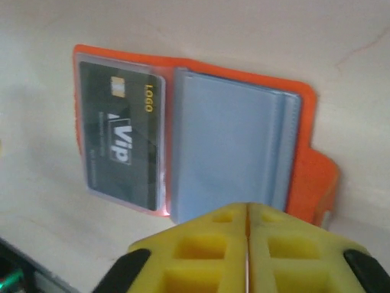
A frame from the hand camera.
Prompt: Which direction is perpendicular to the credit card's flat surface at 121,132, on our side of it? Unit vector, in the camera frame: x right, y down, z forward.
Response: [-0.51, 0.36, -0.78]

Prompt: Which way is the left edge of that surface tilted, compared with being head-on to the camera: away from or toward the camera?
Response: away from the camera

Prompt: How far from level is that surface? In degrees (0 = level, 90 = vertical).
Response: 7°

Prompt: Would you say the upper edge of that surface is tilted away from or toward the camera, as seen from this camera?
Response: toward the camera

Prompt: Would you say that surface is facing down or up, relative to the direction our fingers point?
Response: up

